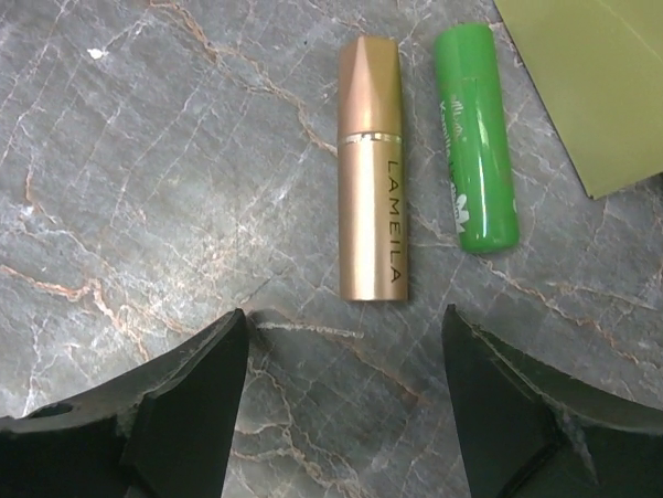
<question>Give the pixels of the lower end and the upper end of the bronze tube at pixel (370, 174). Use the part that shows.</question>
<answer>(376, 300) and (362, 35)</answer>
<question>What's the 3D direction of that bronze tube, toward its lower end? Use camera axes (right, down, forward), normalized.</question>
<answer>[0.05, 0.99, -0.11]</answer>
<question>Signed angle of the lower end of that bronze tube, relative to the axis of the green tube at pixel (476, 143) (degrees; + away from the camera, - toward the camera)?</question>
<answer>0</answer>
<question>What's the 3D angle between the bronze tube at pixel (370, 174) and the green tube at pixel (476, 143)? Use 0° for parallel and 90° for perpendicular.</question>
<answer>3 deg</answer>
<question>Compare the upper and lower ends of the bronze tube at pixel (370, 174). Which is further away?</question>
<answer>upper</answer>
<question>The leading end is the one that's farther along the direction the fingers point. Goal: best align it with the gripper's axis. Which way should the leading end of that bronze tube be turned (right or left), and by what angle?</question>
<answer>turn it right by 3 deg</answer>
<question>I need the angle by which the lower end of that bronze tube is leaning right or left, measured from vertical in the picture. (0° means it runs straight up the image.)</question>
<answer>right by 3 deg</answer>
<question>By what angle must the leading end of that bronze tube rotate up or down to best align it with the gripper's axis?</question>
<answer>turn it down by 35 deg</answer>
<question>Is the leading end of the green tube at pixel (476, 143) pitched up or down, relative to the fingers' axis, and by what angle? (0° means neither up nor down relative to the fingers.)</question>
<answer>up by 35 deg</answer>
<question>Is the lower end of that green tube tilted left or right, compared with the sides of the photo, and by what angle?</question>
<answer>right by 7 deg</answer>
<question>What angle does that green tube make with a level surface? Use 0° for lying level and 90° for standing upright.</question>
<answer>0 deg</answer>
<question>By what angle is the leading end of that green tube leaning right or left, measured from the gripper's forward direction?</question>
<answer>left by 7 deg</answer>
